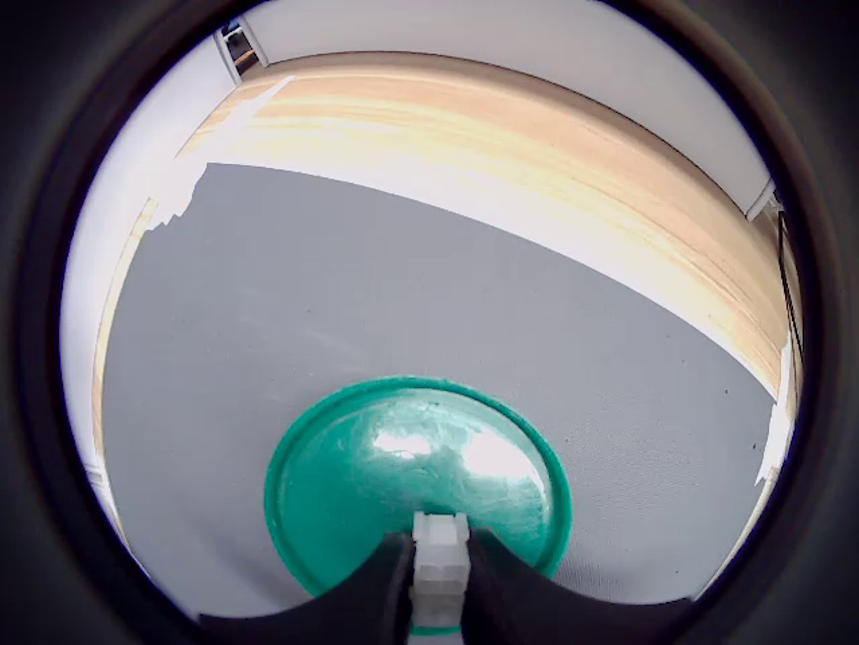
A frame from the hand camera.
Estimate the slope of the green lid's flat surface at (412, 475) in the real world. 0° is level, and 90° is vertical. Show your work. Normal (right, down, forward): (-0.08, -0.24, -0.97)
Up: (-0.10, -0.27, -0.96)
Result: 2 degrees
